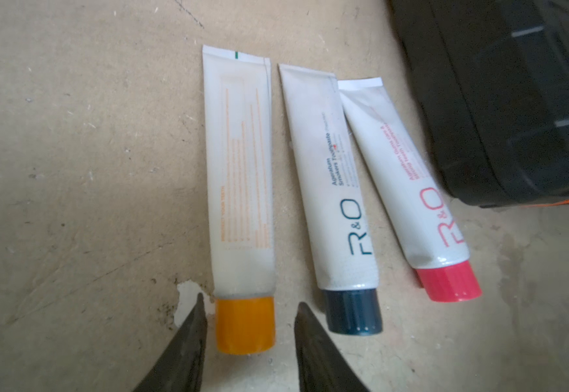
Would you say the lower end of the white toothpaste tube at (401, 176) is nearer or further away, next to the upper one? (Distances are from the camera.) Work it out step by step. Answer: Ends: lower (461, 300); upper (351, 72)
Axis, upper to lower (right, down, forward): (0.26, 0.91, -0.32)
Result: nearer
